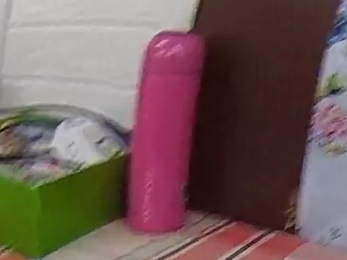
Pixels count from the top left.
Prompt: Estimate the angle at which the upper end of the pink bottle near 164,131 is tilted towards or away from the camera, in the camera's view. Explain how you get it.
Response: Ends: upper 181,31; lower 155,234
Axis, lower to upper (right, down, forward): (0.08, -0.99, -0.12)
Result: Towards the camera by 7 degrees

